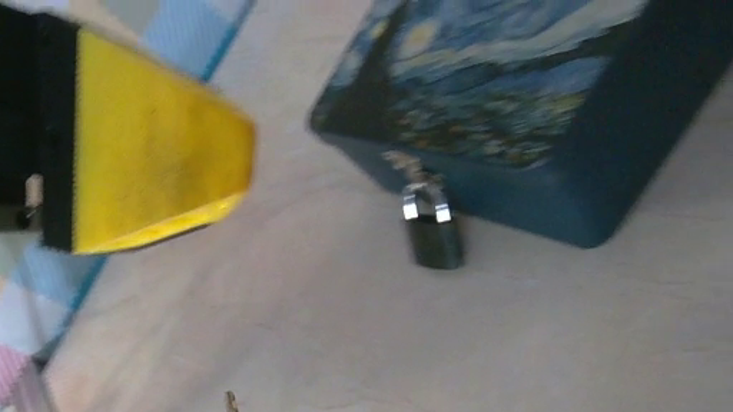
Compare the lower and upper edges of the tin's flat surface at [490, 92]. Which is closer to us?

the lower edge

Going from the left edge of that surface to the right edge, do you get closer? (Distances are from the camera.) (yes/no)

yes

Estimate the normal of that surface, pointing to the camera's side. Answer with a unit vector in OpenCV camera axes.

x=-0.61, y=-0.49, z=-0.62

